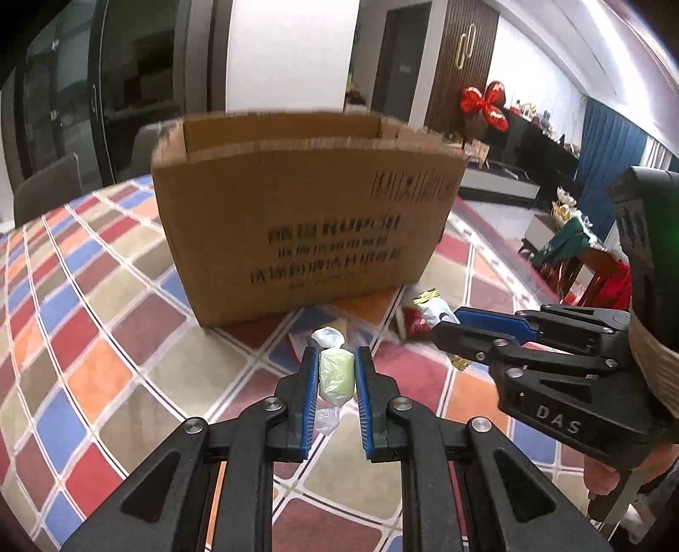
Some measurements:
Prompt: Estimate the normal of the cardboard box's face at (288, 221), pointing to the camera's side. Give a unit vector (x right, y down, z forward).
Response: [0.38, 0.69, -0.62]

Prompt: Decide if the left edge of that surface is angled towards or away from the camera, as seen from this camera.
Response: Towards.

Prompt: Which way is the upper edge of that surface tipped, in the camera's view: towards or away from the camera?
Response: Towards.

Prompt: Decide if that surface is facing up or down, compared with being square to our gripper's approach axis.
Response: Down.

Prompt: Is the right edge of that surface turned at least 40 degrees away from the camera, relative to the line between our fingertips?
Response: Nope.

